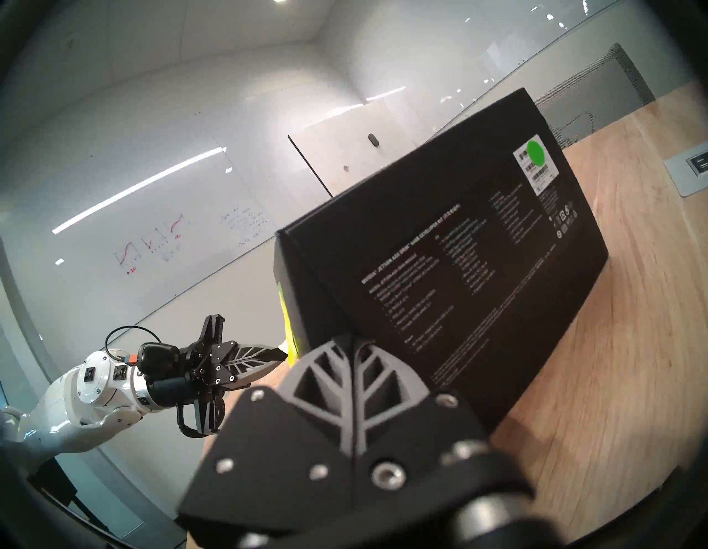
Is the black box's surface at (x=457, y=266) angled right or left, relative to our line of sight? right
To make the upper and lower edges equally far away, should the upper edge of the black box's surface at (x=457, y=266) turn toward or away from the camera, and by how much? turn it toward the camera by 4 deg
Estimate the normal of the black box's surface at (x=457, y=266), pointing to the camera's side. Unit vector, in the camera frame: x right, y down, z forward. [0.32, -0.03, -0.95]
